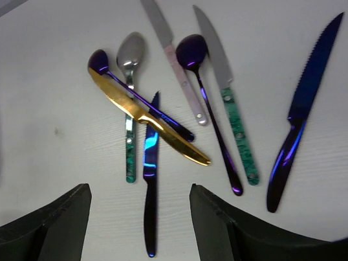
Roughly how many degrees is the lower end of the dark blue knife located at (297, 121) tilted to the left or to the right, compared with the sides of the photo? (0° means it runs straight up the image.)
left by 19 degrees

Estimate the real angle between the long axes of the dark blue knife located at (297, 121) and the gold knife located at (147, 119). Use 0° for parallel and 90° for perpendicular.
69 degrees

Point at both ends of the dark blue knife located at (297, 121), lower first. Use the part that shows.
(267, 210) and (333, 12)

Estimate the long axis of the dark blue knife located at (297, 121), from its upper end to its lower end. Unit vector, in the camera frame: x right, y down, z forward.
(-0.28, 0.96, -0.06)

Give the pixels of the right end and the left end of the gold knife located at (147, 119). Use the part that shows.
(208, 165) and (85, 72)

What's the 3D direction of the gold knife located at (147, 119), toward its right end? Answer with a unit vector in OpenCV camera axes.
(0.77, 0.58, -0.25)

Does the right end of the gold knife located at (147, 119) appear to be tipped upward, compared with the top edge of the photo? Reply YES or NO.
NO

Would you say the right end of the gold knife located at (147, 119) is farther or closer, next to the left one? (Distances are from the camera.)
closer

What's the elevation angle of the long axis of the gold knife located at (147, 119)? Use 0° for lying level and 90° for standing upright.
4 degrees

